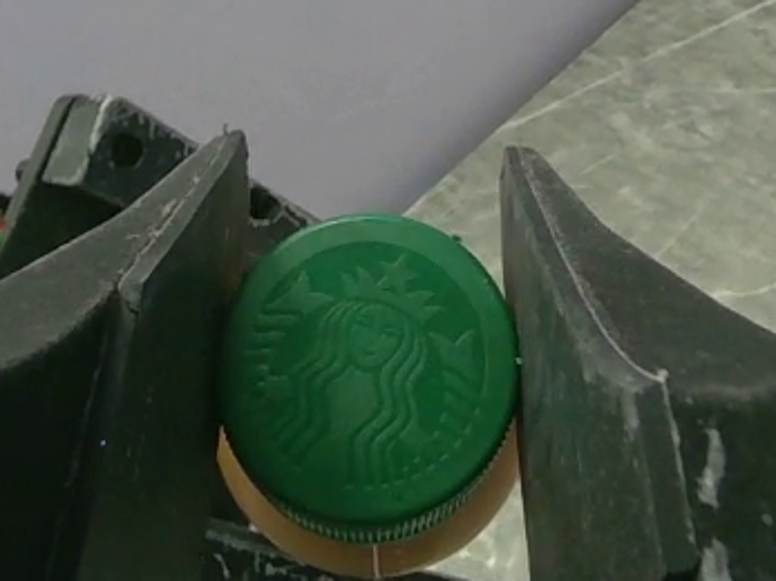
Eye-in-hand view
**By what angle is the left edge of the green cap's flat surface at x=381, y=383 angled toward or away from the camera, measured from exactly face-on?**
6° away

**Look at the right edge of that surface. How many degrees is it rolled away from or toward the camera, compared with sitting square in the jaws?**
4° toward

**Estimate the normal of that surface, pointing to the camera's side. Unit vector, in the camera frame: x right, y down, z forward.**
x=-0.10, y=-0.15, z=-0.98

